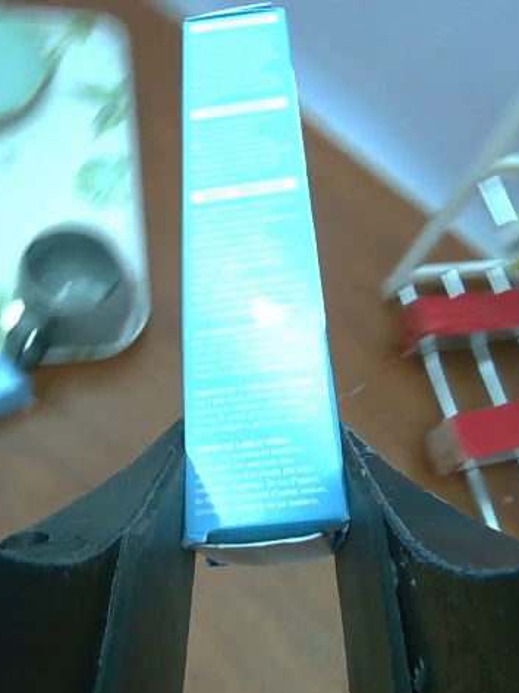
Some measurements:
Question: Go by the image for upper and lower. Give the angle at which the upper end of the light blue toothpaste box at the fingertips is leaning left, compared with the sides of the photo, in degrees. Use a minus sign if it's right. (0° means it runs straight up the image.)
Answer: 4

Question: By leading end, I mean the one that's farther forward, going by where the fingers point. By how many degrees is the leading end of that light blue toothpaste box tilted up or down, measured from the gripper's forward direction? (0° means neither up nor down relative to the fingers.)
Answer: 16 degrees up

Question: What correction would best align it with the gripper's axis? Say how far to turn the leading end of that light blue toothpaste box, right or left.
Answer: turn it 5 degrees right

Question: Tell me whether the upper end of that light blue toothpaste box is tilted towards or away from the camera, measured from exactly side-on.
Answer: away

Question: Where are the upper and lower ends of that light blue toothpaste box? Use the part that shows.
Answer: (233, 6) and (273, 563)

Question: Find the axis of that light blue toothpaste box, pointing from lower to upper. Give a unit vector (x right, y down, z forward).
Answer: x=-0.07, y=-0.90, z=0.43

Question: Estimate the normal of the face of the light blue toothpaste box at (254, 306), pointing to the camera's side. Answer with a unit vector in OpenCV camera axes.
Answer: x=-0.12, y=-0.43, z=-0.90

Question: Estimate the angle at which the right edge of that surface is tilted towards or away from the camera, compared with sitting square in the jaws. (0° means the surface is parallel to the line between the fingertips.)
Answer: 6 degrees towards

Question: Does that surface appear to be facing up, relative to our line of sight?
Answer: yes

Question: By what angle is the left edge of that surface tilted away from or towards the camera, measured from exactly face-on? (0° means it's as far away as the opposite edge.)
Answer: 8 degrees away

